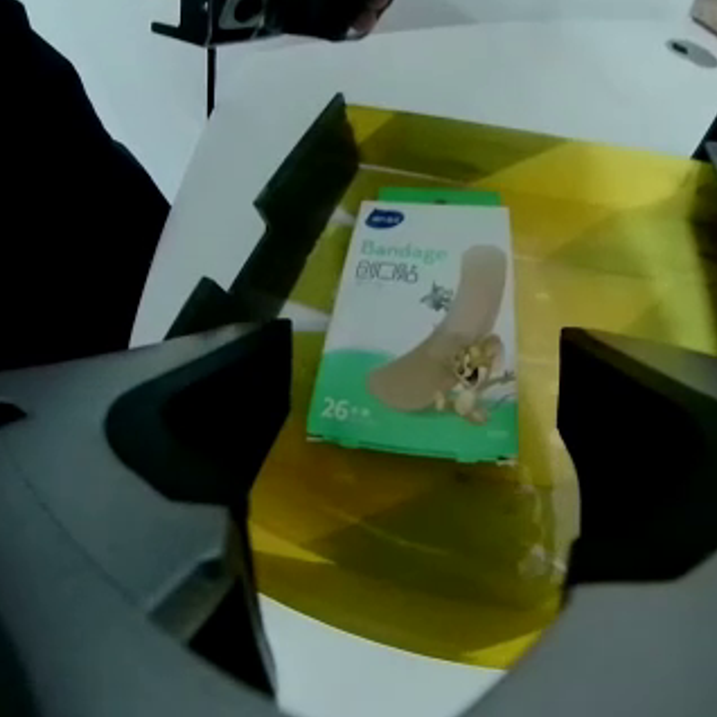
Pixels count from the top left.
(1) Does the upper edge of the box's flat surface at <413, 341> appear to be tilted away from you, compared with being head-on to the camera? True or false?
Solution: true
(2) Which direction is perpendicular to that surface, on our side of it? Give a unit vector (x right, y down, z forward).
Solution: (-0.19, -0.20, -0.96)
